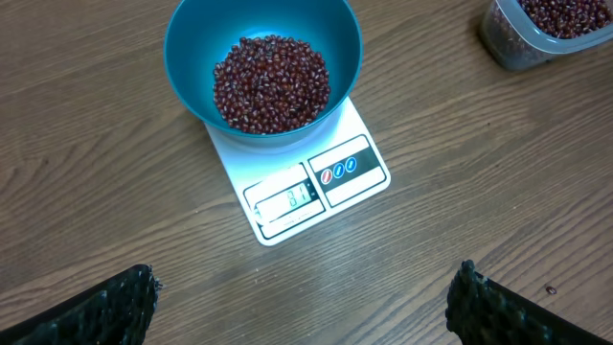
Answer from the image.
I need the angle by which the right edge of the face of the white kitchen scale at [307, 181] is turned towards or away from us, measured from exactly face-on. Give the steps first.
Normal (right, down, forward): x=0.07, y=-0.15, z=-0.99
Result: 4° away
